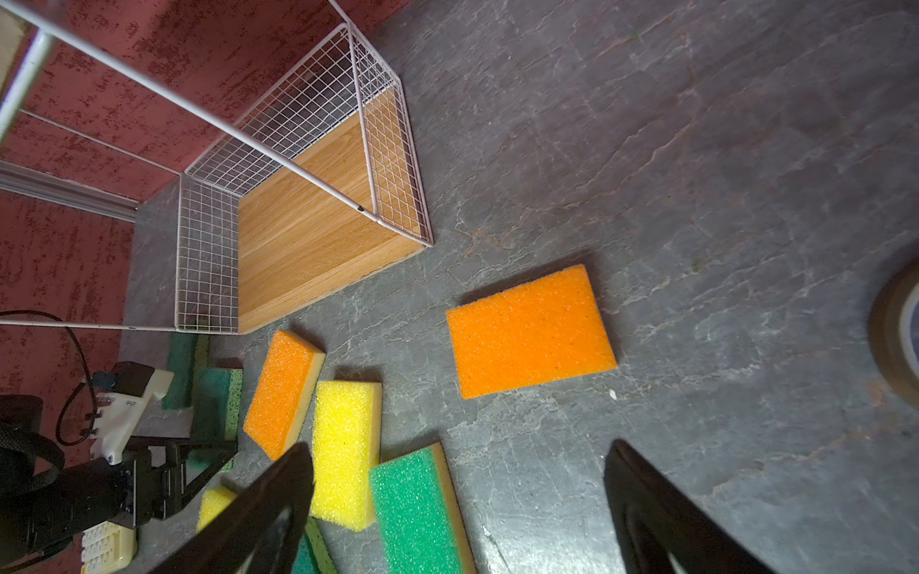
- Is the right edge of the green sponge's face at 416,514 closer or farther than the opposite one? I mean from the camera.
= Closer
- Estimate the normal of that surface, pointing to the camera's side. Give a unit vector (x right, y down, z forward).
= [-0.44, -0.15, -0.89]
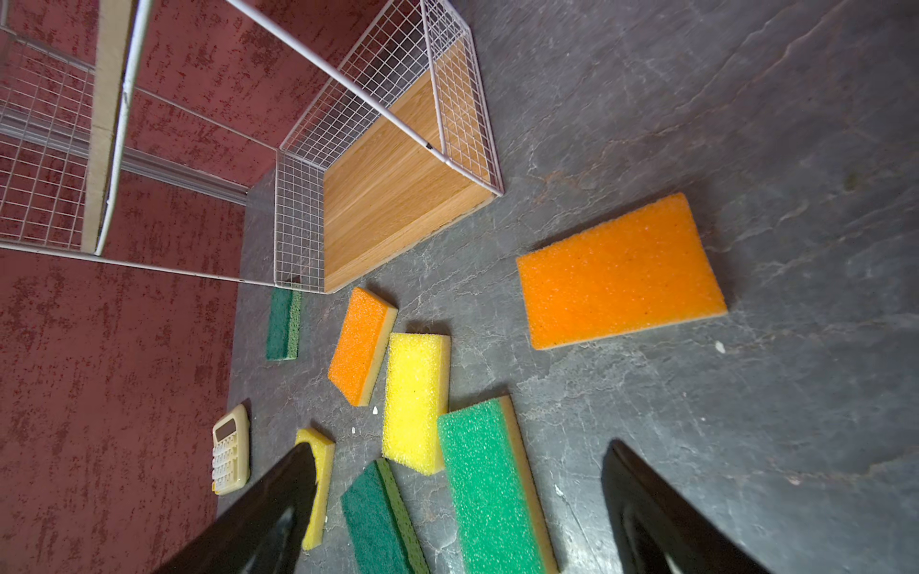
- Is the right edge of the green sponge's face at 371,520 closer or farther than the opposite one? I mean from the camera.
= Closer
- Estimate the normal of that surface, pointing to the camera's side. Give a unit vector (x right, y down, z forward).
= [-0.63, -0.16, -0.76]
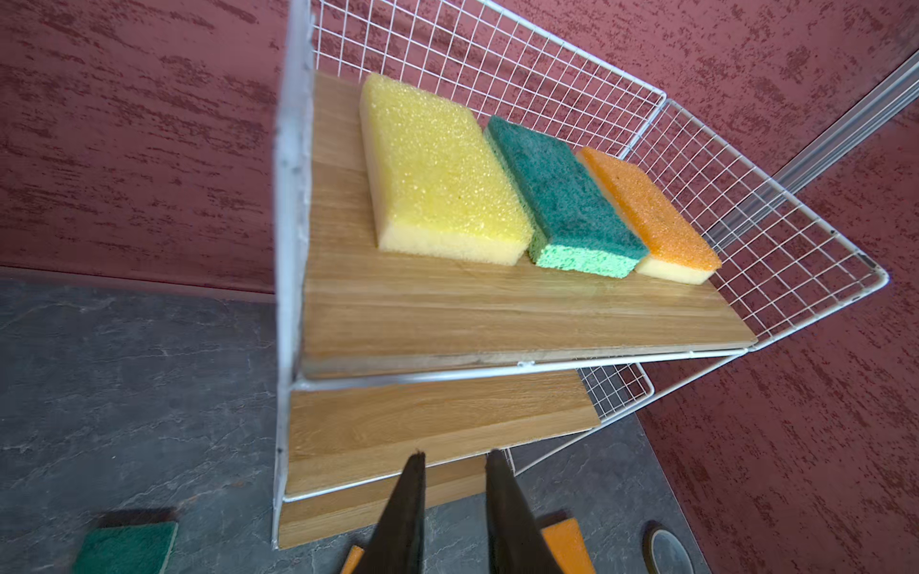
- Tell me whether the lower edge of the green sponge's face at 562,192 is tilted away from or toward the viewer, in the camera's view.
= Toward the viewer
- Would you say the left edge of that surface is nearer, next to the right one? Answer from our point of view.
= Yes
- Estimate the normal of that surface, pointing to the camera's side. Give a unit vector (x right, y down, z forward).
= [0.37, -0.63, -0.69]
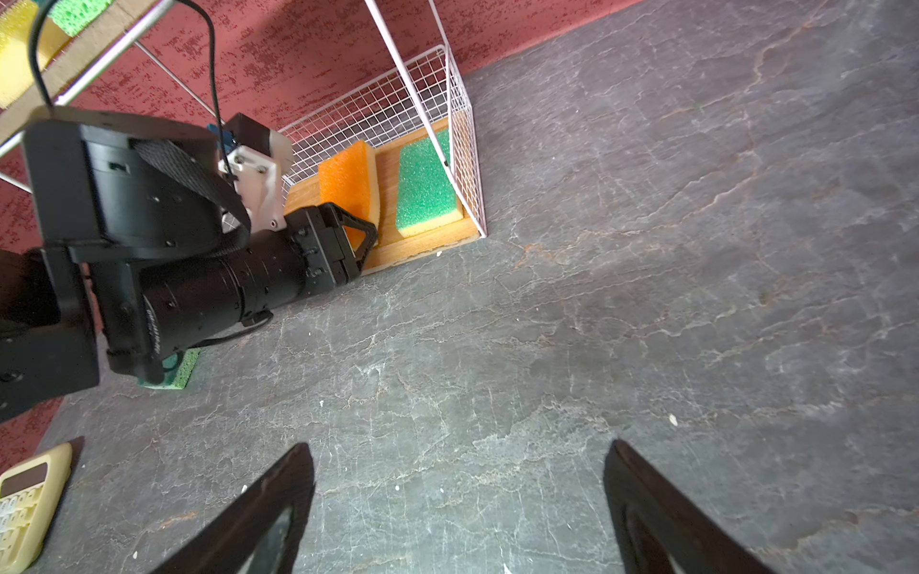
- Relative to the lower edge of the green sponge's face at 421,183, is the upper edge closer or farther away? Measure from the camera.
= Farther away
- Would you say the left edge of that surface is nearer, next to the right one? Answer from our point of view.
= No
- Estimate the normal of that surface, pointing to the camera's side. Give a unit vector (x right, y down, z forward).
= [-0.37, -0.44, -0.82]
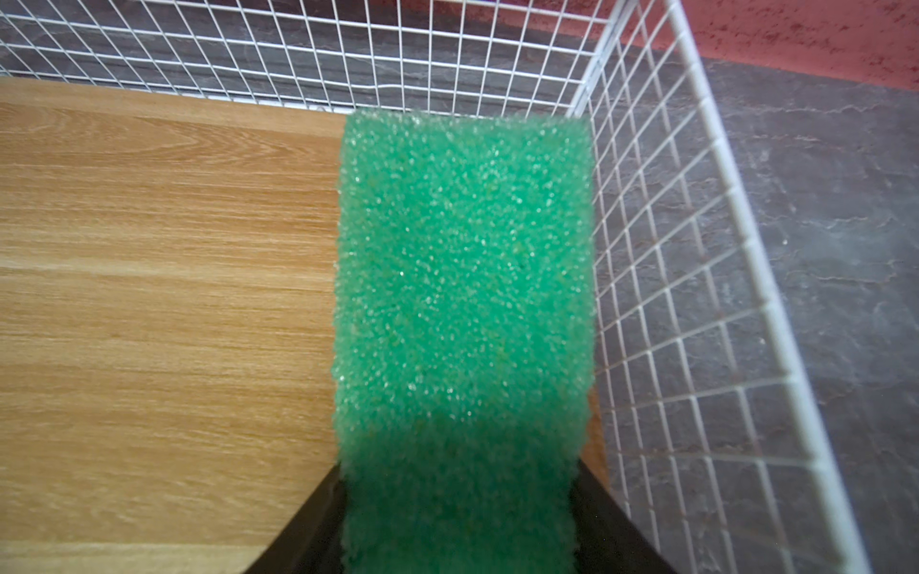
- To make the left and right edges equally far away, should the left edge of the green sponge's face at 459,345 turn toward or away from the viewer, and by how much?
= Turn it 1° away from the viewer
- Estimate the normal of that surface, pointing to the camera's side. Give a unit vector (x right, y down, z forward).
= [0.01, -0.05, -1.00]
